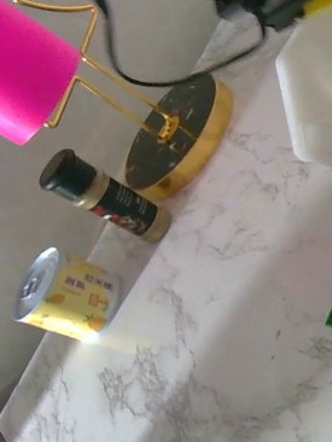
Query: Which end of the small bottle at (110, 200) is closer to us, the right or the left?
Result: Left
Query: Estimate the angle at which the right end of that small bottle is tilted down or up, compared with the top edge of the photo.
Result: Down by 30°
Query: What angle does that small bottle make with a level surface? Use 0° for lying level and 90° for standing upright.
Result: 88°
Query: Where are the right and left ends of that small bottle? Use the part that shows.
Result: (166, 231) and (47, 164)
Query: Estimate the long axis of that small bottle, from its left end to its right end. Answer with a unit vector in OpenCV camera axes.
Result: (0.78, 0.48, 0.40)
